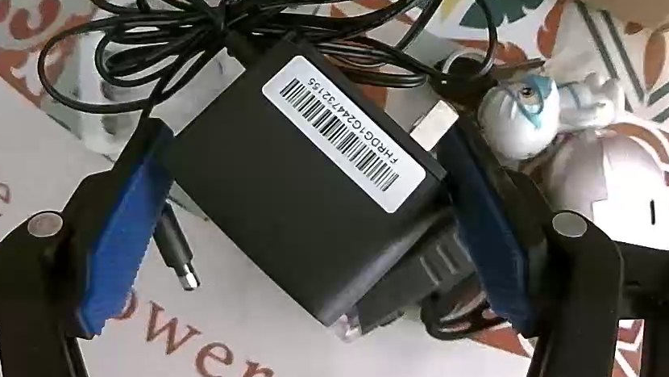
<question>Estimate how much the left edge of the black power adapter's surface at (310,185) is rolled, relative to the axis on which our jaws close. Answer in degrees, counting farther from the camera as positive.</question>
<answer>0</answer>
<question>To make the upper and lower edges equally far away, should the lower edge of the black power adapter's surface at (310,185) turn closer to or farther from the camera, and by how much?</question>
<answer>Turn it farther from the camera by 2°</answer>
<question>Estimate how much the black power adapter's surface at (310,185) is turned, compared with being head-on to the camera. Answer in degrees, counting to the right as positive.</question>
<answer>1</answer>
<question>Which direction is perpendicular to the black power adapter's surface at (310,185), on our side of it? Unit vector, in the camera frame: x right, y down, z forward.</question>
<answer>(0.06, -0.02, -1.00)</answer>
